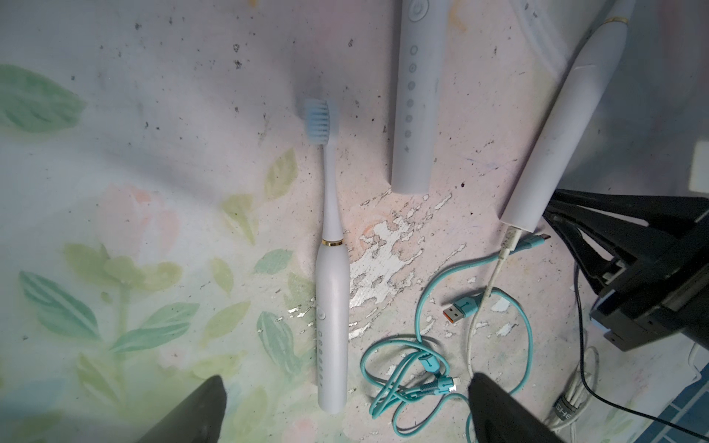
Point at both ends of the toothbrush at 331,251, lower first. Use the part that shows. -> 336,413 and 326,99
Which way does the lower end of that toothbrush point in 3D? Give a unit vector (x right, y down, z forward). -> [0.00, 0.97, 0.26]
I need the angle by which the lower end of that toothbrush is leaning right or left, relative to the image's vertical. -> Right by 2 degrees
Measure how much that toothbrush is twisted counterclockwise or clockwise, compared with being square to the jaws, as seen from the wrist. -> 0 degrees
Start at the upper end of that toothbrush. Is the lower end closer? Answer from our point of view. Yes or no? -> No
